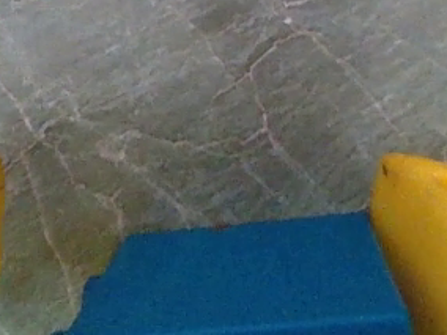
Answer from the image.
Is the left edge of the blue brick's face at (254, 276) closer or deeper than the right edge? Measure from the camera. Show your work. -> Normal (right, down, forward): x=-0.11, y=-0.96, z=-0.26
Result: deeper
